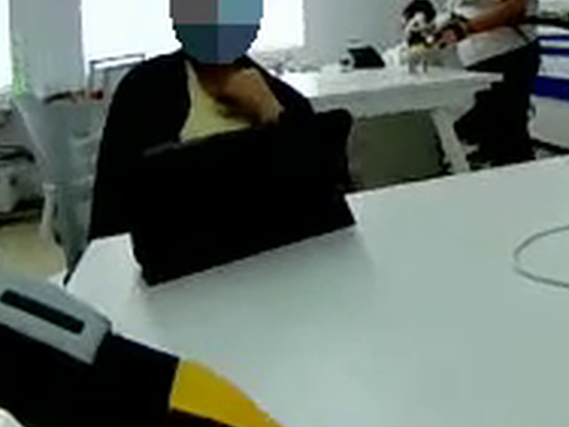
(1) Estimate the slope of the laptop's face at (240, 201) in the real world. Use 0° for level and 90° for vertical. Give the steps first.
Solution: Normal (right, down, forward): (0.43, 0.36, -0.83)
Up: (-0.15, -0.95, -0.26)
Result: 79°
